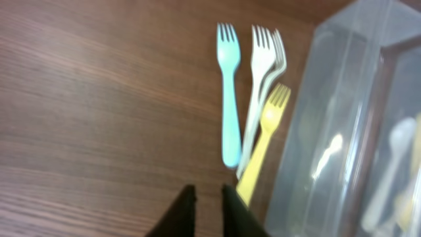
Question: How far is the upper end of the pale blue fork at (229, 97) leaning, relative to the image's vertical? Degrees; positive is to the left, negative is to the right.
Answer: 1

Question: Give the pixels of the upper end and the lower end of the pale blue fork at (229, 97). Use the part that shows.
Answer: (227, 23) and (230, 168)

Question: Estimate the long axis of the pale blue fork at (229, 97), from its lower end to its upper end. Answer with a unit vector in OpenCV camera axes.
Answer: (-0.03, -1.00, -0.02)

